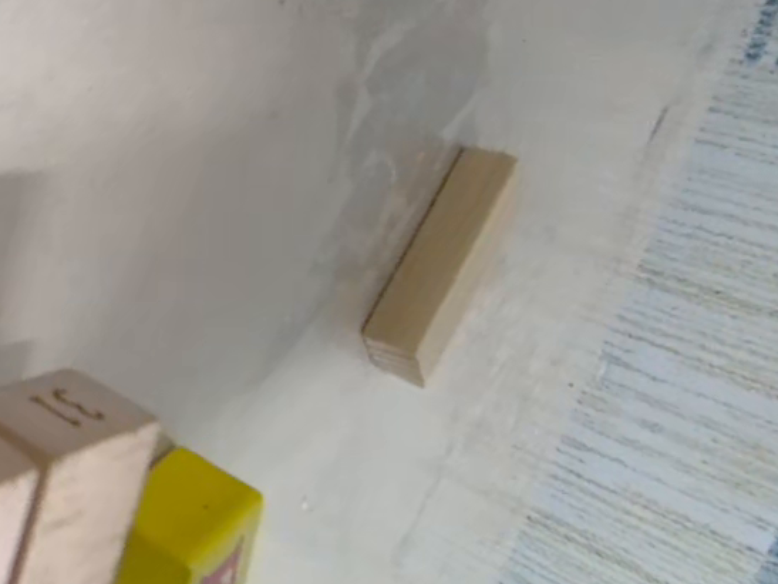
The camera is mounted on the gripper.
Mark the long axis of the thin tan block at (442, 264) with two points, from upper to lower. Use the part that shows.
(495, 150) and (390, 373)
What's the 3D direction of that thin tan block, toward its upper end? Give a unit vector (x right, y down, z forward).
[0.39, -0.88, 0.28]
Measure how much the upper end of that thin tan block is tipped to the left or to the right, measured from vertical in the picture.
25 degrees right.
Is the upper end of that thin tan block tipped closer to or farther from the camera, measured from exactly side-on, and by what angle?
18 degrees farther.
